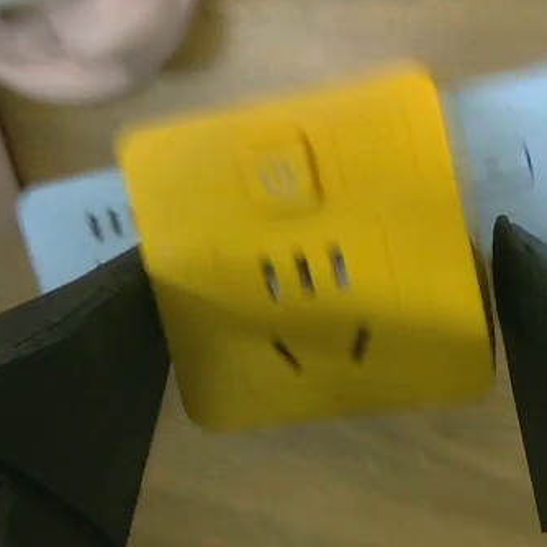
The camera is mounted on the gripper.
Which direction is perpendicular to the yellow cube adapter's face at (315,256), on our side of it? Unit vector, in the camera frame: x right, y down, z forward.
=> (-0.25, 0.31, -0.92)
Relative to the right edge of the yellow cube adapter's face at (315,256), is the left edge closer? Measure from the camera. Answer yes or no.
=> no
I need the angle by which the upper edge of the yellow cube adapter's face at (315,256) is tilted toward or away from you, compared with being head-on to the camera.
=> 17° toward
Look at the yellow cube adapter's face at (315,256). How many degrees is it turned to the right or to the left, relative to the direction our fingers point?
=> 9° left
